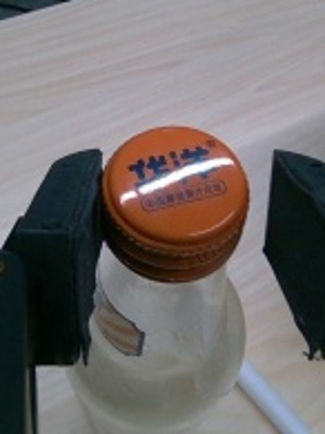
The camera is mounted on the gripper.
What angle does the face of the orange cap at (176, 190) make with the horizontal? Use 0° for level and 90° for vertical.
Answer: 4 degrees
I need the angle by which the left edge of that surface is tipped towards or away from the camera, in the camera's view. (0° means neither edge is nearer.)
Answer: Towards by 5 degrees
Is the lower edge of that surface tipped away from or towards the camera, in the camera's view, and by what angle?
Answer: Towards by 37 degrees
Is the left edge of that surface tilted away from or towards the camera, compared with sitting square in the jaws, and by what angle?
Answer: Towards by 1 degree
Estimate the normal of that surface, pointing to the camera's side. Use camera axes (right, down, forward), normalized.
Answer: [0.04, -0.55, -0.83]
